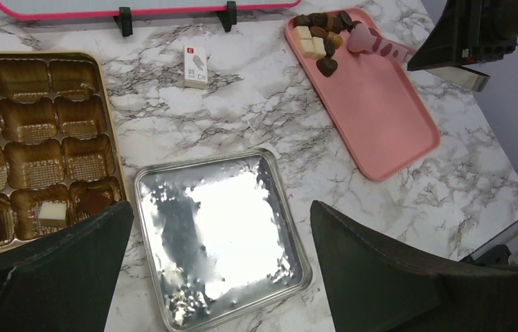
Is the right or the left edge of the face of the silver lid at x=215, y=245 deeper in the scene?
the right edge
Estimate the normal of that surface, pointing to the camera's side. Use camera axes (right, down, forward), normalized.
x=0.43, y=-0.31, z=-0.85
